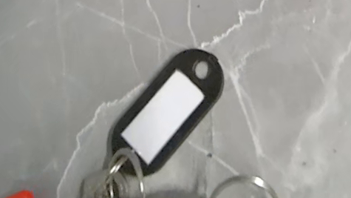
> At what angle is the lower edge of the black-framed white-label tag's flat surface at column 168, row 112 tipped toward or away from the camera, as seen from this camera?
6° toward the camera
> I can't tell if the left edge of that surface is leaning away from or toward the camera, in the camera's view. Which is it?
away from the camera
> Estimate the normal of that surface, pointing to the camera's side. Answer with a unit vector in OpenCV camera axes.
x=-0.24, y=-0.12, z=-0.96
